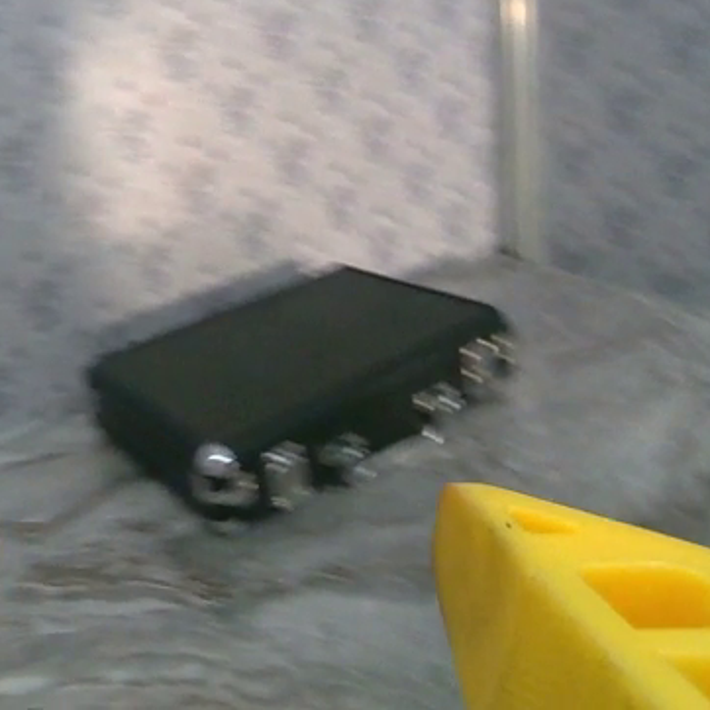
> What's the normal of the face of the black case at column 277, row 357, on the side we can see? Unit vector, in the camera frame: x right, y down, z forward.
[-0.06, -0.89, -0.46]
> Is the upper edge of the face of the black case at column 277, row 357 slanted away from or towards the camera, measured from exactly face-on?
Away
